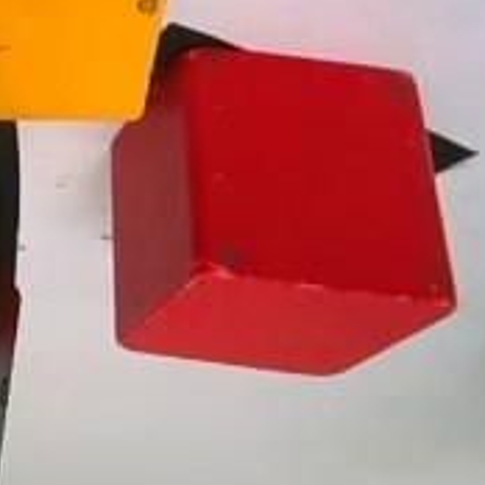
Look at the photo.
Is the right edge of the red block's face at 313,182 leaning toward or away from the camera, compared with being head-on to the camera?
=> away
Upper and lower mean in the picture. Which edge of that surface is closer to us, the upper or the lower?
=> lower
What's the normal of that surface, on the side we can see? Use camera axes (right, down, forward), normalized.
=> [0.40, -0.36, -0.84]
